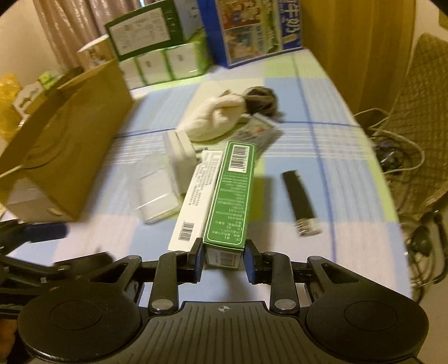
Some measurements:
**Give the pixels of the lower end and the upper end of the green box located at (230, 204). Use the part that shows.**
(219, 266) and (240, 141)

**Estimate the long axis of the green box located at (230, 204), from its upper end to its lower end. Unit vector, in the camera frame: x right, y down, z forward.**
[-0.16, 0.79, -0.59]

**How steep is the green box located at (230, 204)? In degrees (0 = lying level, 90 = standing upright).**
0 degrees

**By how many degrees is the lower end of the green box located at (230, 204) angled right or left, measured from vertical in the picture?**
10 degrees left

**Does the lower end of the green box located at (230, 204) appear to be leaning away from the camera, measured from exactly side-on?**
no

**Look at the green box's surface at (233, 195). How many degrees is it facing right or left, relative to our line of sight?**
0 degrees

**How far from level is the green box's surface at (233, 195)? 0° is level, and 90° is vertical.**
7 degrees

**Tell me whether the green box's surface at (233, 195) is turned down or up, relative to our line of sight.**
up

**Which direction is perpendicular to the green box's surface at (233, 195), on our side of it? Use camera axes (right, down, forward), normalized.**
[-0.04, -0.61, -0.79]

